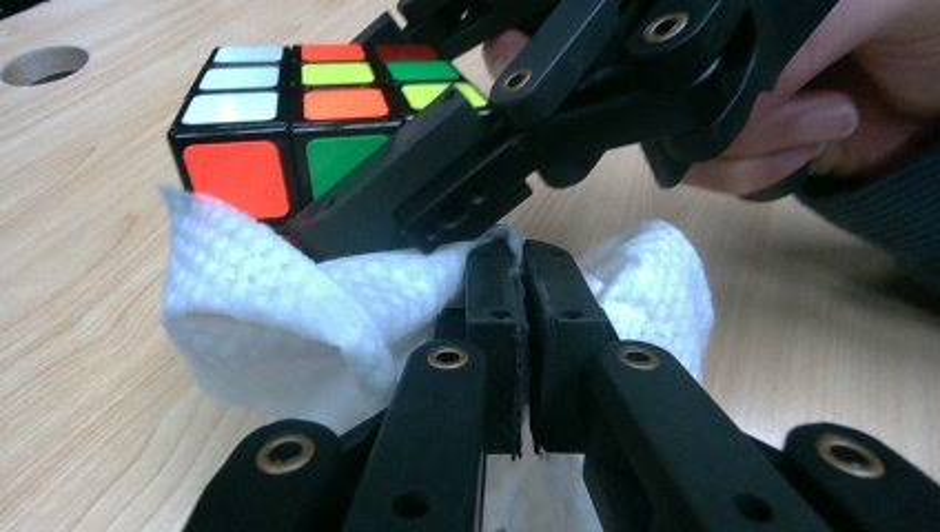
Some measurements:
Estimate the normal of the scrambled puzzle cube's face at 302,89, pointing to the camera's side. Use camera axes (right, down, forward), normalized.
(0.07, -0.76, -0.64)
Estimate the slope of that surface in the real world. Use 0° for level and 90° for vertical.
12°.
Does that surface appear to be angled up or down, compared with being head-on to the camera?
Up.
